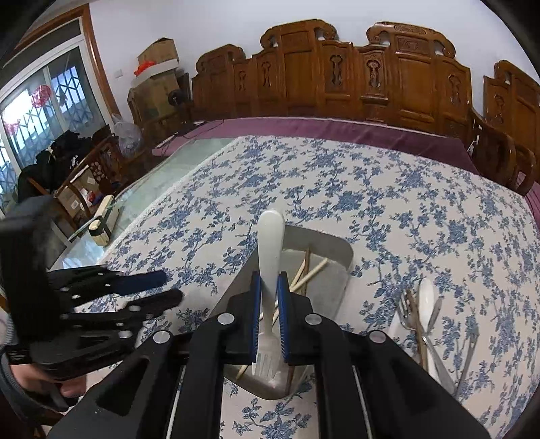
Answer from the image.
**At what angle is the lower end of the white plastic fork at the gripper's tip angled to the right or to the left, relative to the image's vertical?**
1° right

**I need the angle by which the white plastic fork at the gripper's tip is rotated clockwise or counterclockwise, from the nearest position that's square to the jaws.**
1° CCW

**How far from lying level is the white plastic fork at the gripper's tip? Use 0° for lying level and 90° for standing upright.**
71°

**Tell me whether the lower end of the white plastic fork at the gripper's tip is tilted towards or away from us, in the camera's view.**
away

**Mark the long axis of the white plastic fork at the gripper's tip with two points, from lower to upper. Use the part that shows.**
(270, 377) and (268, 209)

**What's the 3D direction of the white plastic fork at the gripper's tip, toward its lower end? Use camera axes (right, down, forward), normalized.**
(0.01, 0.89, 0.45)

